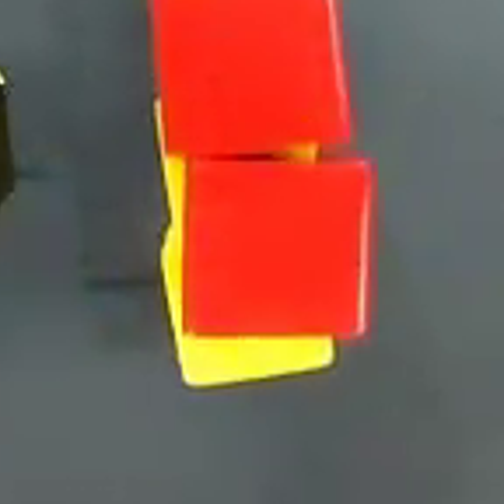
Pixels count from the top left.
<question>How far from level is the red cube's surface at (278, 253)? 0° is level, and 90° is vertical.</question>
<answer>3 degrees</answer>
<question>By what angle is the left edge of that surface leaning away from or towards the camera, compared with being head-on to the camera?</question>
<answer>4 degrees towards</answer>
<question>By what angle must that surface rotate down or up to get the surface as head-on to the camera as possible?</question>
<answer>turn it 14 degrees up</answer>
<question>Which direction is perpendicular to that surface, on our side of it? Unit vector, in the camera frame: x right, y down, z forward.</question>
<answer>x=0.03, y=0.24, z=-0.97</answer>
